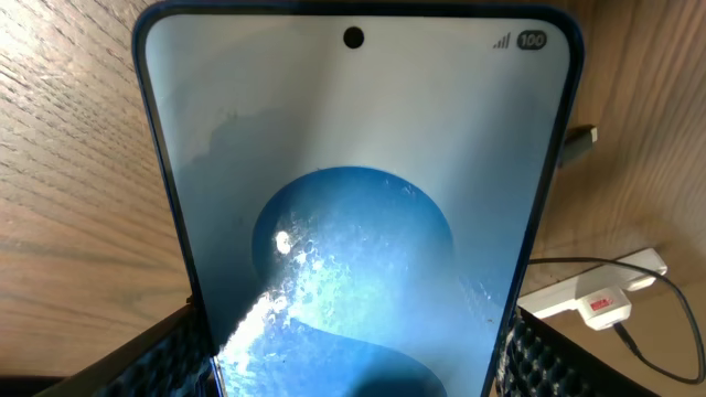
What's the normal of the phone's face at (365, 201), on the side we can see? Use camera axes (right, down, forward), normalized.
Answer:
(-0.04, 0.41, -0.91)
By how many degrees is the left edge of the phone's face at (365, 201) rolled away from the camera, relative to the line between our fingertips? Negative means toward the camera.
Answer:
2
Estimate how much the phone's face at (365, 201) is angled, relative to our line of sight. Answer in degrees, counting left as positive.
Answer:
1
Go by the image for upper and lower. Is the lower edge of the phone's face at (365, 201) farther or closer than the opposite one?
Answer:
farther
